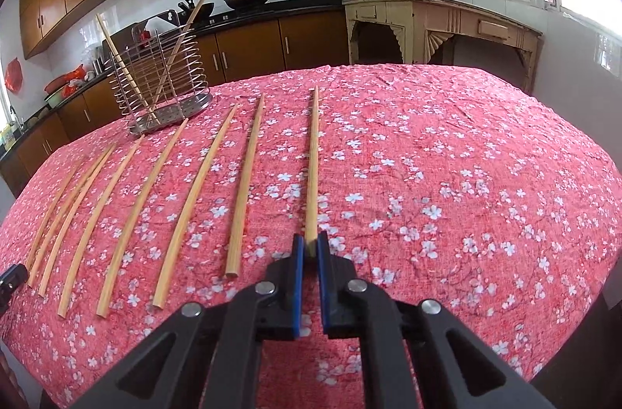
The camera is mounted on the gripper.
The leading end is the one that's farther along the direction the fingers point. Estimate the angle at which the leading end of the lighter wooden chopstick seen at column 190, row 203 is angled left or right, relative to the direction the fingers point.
Left by 4 degrees
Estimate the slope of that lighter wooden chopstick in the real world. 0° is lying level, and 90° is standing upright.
0 degrees
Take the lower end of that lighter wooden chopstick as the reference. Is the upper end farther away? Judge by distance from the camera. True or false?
True
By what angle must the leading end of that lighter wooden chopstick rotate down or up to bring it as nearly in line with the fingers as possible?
Turn it down by 26 degrees
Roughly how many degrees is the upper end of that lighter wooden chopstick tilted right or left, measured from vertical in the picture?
Right by 21 degrees
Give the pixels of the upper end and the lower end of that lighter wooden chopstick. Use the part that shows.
column 236, row 104 and column 157, row 307
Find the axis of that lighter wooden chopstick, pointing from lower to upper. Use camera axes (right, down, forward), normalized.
[-0.06, -0.72, 0.69]
